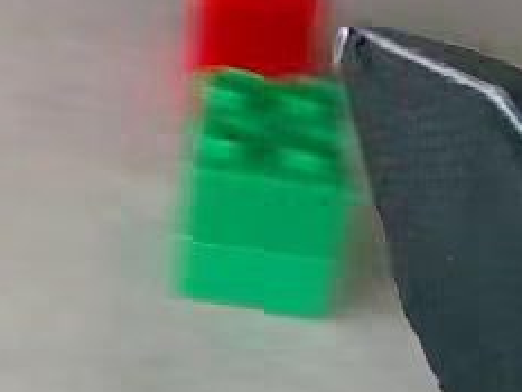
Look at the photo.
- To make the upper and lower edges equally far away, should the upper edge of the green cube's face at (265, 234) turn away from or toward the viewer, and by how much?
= Turn it away from the viewer by 39°
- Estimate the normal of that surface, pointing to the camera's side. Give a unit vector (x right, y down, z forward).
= (0.00, 0.59, -0.81)
